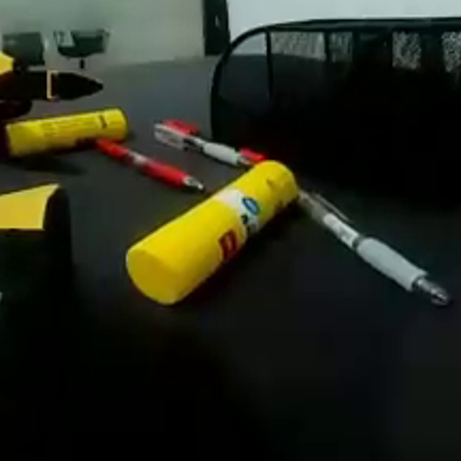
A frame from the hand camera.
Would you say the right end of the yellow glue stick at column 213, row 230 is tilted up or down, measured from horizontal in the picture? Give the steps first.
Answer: Ends: right column 287, row 170; left column 137, row 287
Result: up
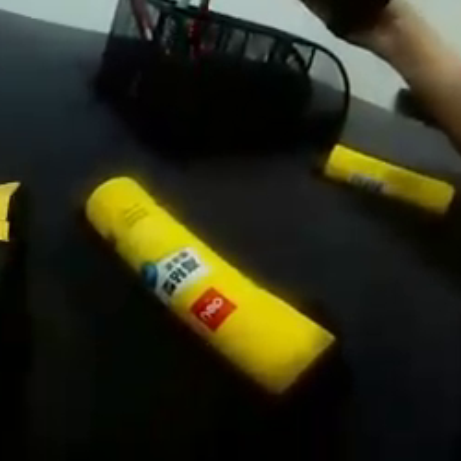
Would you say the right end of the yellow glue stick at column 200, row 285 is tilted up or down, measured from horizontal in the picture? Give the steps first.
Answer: Ends: right column 314, row 366; left column 98, row 186
Result: down
